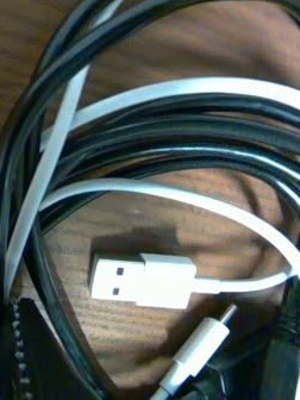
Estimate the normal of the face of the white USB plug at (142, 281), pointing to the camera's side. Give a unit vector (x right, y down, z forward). [0.44, 0.30, -0.84]
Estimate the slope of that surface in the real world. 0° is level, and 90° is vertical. 6°
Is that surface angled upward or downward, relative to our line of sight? down
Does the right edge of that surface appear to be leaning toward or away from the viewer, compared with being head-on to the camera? away
